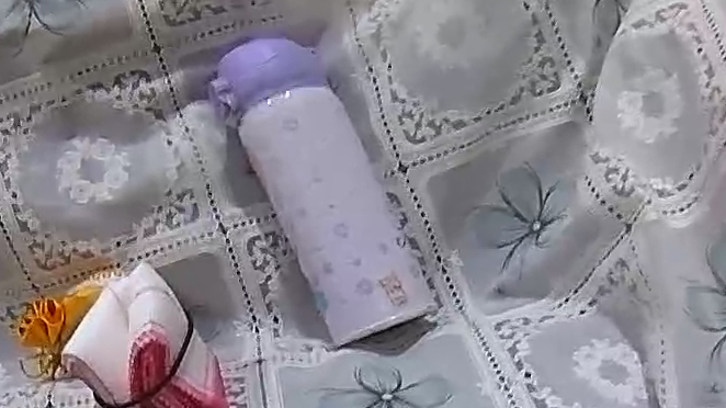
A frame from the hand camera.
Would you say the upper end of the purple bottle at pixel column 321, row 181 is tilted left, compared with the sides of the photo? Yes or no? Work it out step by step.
Ends: upper column 248, row 40; lower column 387, row 328
Result: Yes.
